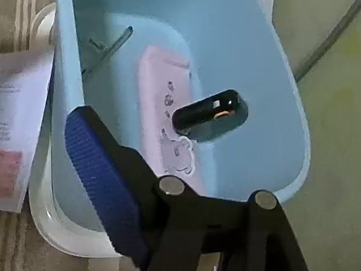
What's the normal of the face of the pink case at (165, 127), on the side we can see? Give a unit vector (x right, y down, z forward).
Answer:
x=0.54, y=-0.35, z=-0.76
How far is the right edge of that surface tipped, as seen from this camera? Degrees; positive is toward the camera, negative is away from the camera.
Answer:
-33
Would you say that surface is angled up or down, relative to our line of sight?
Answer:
up
